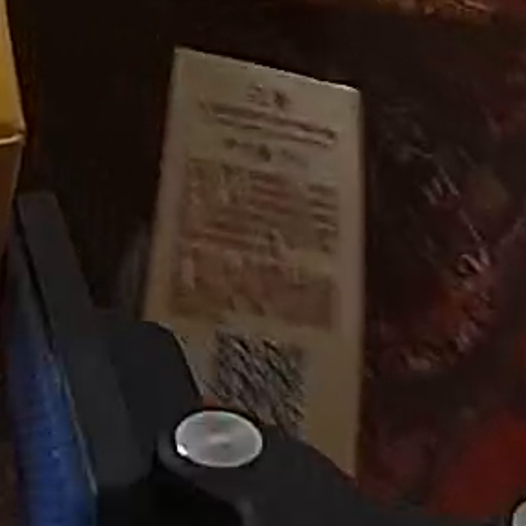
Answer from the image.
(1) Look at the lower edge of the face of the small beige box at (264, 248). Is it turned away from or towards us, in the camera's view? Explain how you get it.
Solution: Normal (right, down, forward): (0.35, -0.44, -0.83)
Result: Towards us
